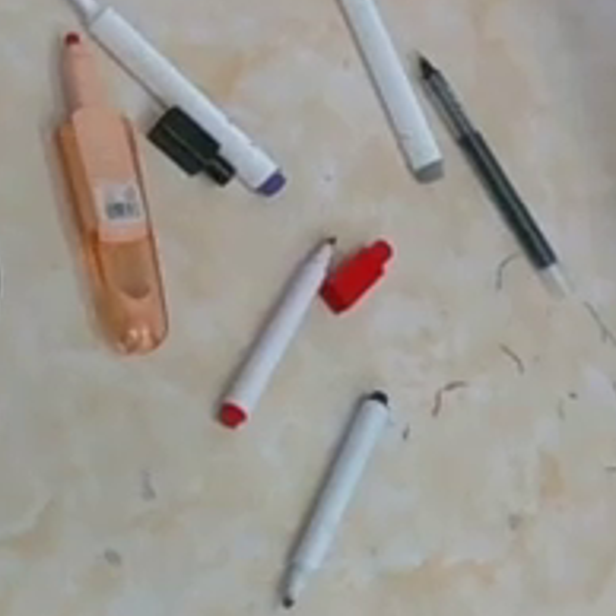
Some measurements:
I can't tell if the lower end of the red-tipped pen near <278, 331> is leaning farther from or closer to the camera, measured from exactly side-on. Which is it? Closer to the camera
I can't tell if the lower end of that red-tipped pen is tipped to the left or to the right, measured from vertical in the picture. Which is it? To the left
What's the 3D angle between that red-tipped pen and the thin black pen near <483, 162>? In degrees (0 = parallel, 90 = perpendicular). 67°
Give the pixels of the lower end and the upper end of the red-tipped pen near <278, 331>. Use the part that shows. <225, 426> and <329, 238>
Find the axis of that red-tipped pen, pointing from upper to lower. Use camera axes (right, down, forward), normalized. [-0.41, 0.74, -0.54]
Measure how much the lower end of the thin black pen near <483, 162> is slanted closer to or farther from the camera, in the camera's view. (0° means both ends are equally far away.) 1° farther from the camera
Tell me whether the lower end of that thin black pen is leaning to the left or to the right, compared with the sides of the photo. To the right
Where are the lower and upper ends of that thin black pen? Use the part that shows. <552, 270> and <416, 56>
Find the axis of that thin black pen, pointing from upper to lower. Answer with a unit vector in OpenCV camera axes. [0.53, 0.85, 0.03]
